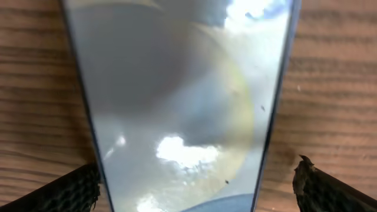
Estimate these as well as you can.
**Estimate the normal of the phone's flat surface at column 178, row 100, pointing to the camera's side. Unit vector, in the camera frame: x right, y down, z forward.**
[0.05, 0.41, -0.91]

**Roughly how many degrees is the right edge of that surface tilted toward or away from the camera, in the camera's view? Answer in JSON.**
{"direction": "none", "degrees": 0}

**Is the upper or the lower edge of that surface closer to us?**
The upper edge

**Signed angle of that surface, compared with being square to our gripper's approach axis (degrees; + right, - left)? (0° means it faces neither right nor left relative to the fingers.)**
3

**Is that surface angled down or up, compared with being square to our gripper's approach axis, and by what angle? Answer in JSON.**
{"direction": "up", "degrees": 1}

